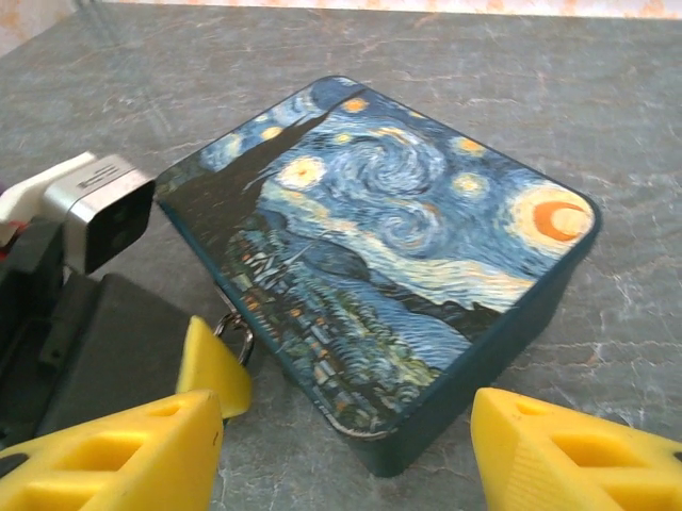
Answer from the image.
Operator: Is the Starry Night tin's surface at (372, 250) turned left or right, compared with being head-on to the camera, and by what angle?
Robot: 9 deg left
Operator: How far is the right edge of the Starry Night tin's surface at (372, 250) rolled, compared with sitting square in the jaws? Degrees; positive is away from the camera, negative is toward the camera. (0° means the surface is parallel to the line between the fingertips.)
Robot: -10
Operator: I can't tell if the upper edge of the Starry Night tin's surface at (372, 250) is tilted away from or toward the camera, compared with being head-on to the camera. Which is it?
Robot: away from the camera
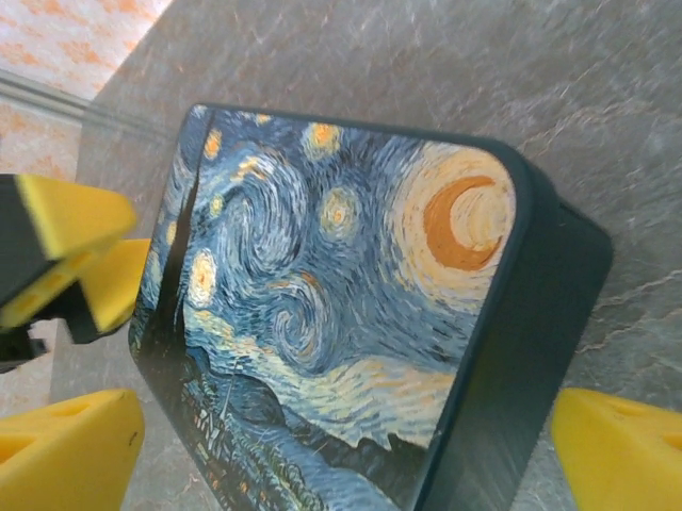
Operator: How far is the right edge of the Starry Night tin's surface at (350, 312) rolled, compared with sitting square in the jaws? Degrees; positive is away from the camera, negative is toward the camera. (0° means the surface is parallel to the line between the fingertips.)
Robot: -44
